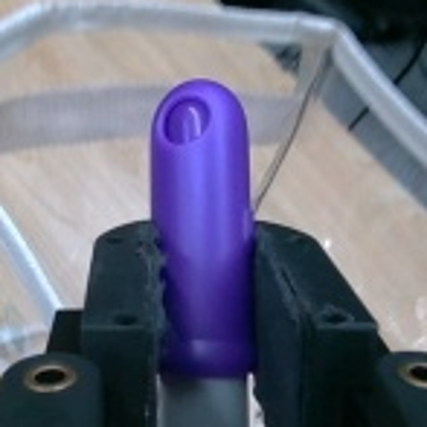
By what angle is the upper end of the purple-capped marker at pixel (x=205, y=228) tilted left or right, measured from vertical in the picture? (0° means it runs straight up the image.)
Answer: 2° left
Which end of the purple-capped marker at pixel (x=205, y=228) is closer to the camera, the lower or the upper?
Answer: the lower end
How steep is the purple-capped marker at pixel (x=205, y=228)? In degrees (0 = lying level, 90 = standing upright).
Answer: 20°
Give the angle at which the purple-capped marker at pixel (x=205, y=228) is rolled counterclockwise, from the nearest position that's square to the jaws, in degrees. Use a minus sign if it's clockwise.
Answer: 1
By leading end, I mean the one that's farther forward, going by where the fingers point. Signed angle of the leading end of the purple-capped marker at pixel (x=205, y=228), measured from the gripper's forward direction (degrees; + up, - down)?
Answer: 58
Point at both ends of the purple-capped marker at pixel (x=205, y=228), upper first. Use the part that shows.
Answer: (x=200, y=79) and (x=211, y=377)
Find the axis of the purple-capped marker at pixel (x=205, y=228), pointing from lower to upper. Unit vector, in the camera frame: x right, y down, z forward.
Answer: x=-0.04, y=-0.96, z=0.26
